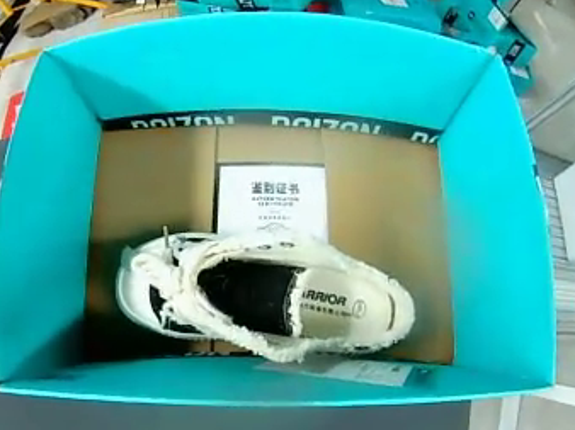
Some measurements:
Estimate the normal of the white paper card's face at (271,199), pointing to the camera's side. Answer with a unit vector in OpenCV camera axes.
x=0.04, y=-0.30, z=-0.95
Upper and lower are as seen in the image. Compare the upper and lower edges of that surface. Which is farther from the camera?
Upper.
